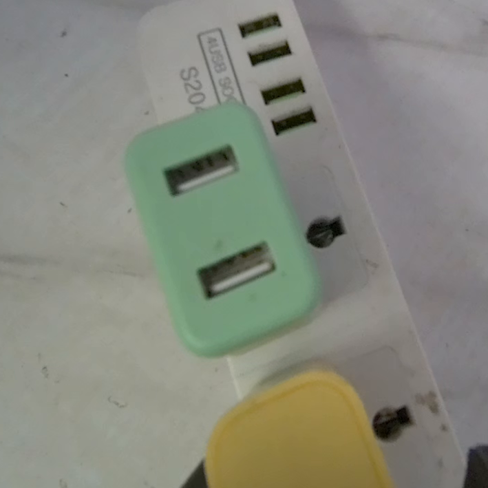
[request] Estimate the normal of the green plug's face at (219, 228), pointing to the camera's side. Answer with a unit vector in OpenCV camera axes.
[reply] x=-0.09, y=-0.19, z=-0.98
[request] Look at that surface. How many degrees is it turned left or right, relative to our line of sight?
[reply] left by 8°
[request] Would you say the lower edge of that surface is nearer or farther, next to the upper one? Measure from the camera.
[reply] nearer
